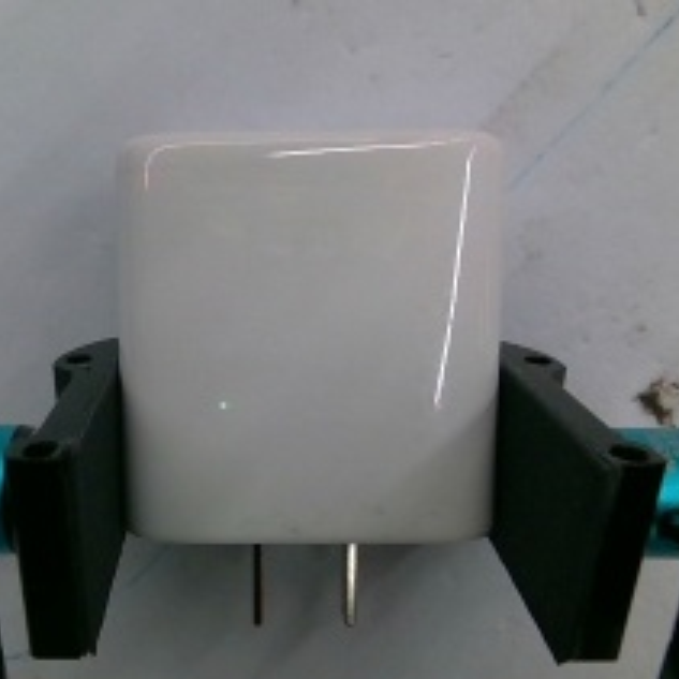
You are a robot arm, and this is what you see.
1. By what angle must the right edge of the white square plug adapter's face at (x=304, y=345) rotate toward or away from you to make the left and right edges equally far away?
turn it 3° toward me
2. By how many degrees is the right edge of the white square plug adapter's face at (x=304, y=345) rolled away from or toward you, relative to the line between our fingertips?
3° toward me
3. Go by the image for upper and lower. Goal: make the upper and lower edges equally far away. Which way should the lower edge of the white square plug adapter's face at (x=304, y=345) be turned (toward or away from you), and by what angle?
turn it 4° toward me
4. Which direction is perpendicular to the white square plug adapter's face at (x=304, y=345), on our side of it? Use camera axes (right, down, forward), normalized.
[0.10, 0.07, -0.99]
